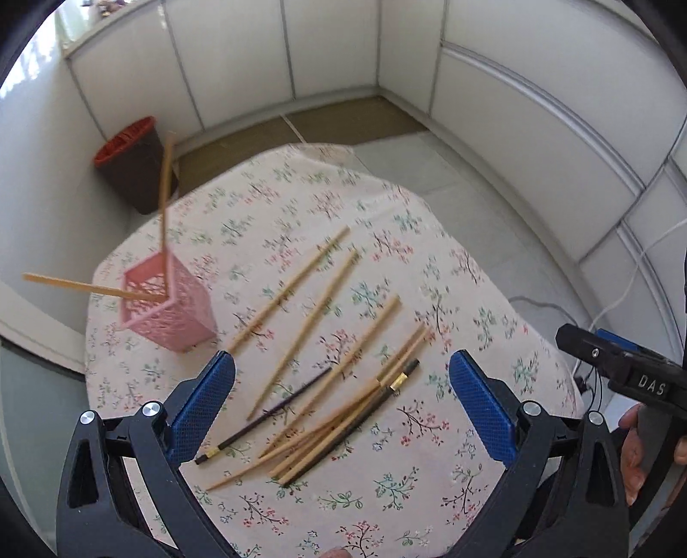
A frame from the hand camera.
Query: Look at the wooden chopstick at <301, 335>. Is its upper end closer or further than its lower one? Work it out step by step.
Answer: Ends: upper <356, 250>; lower <248, 419>
Axis, lower to upper (right, down, forward): [0.49, -0.78, 0.39]
Result: further
